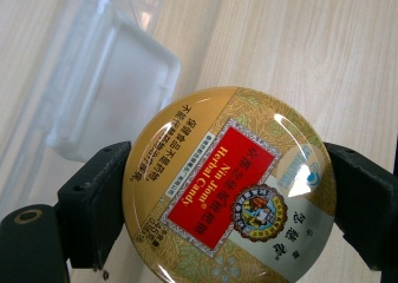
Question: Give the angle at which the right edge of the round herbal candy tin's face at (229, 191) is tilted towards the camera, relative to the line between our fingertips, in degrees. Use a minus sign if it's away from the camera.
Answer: 0

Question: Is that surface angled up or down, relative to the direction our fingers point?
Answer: Up.

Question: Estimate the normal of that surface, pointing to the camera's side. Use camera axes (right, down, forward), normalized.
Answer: (-0.01, -0.08, -1.00)

